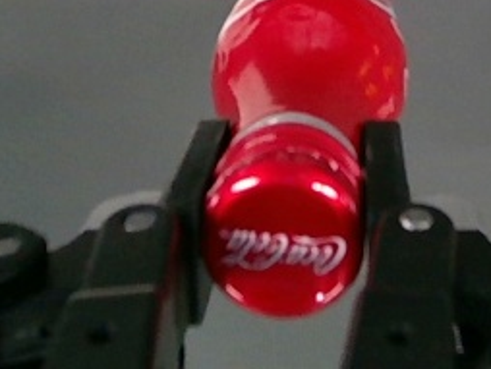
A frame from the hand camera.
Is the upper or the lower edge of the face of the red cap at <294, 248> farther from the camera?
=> Lower
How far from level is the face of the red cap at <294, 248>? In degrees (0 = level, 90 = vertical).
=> 2°
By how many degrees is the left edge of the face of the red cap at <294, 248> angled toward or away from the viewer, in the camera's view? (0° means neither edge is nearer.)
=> Away by 5°
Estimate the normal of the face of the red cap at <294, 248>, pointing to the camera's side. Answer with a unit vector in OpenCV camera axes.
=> x=-0.14, y=0.42, z=-0.90
